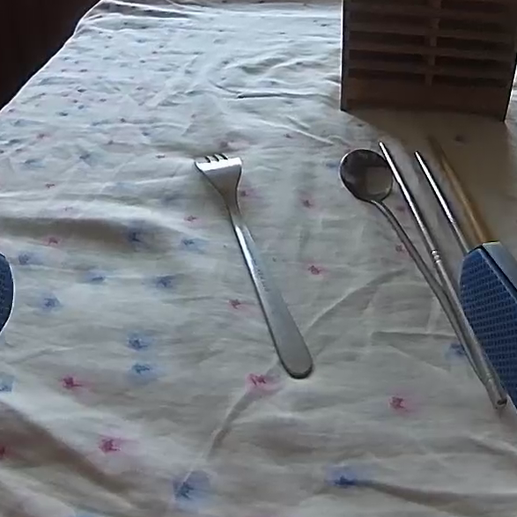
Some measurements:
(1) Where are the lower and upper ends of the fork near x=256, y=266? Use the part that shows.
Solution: x=301, y=378 and x=212, y=152
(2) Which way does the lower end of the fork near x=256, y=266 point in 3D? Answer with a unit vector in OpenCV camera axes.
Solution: [0.27, 0.68, -0.68]
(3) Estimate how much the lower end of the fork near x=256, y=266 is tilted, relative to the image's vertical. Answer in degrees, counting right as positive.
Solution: 21
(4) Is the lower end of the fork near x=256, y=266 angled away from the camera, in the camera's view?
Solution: No
